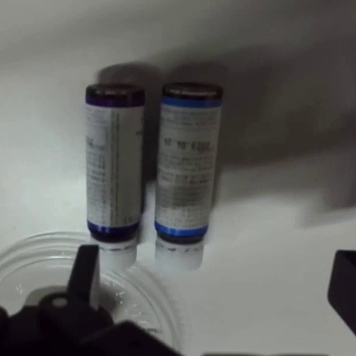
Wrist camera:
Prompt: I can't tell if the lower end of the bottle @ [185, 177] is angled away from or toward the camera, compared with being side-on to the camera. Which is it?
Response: Away

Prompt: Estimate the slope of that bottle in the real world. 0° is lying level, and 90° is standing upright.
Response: 2°

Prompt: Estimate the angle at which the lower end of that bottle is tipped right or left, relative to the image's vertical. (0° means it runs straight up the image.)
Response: Left by 5°

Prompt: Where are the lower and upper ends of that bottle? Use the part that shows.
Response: [177, 269] and [193, 82]

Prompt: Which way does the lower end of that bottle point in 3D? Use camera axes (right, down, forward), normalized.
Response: (-0.07, 0.94, 0.34)

